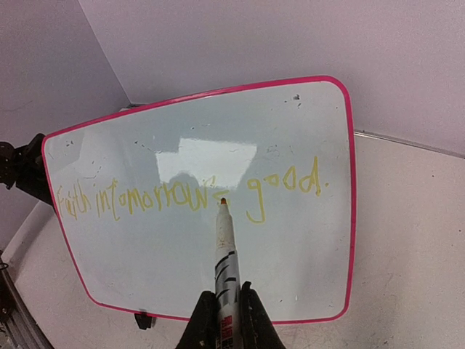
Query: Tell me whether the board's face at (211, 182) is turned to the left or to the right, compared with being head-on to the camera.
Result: left
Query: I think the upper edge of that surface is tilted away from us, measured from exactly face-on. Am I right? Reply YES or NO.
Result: NO
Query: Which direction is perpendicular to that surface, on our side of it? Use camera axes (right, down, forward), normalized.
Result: x=-0.16, y=0.29, z=-0.94
